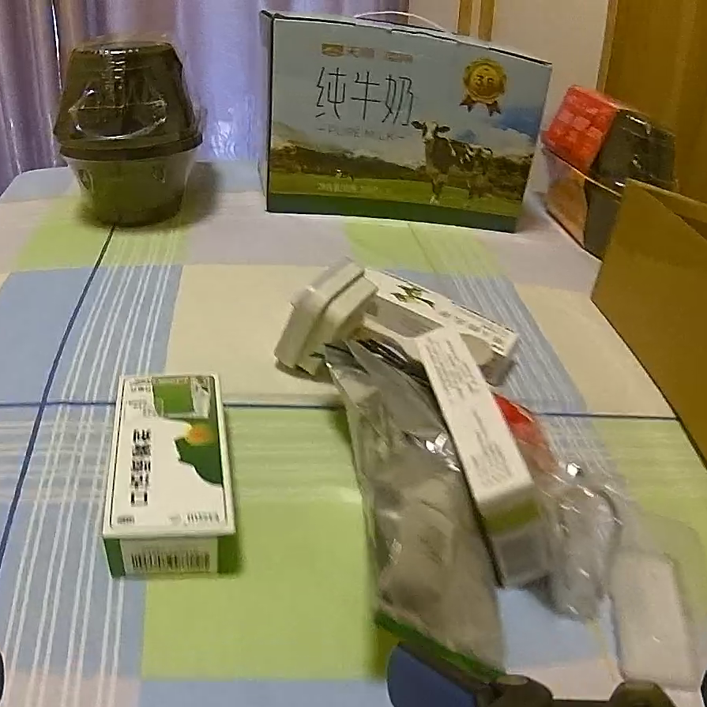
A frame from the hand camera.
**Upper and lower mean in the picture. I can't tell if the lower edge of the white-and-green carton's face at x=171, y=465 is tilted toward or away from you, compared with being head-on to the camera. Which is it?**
Toward me

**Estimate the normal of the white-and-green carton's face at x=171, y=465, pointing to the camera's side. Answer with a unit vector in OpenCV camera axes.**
(0.16, -0.83, -0.54)

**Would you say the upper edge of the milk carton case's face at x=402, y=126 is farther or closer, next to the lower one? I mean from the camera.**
Closer

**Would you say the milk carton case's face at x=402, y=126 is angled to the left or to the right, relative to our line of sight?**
To the right

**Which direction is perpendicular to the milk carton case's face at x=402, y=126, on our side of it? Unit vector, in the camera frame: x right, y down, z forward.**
(0.19, 0.59, -0.78)

